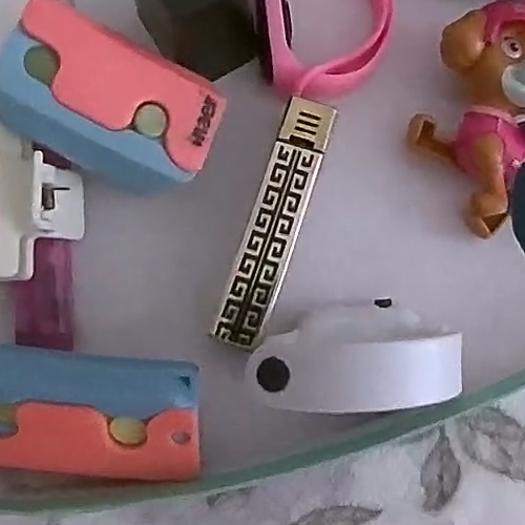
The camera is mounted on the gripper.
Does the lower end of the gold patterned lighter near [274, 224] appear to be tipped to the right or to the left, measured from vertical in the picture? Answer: left
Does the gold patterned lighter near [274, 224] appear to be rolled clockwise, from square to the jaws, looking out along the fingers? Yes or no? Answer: yes
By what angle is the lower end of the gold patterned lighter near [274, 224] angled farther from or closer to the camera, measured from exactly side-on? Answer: closer by 8°
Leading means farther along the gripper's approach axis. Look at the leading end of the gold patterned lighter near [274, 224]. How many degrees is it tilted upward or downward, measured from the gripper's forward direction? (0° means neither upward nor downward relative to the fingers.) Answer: up by 45°
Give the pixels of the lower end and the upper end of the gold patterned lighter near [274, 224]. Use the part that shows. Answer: [230, 344] and [316, 101]
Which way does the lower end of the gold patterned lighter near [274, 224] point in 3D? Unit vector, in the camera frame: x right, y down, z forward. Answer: x=-0.32, y=0.94, z=-0.08
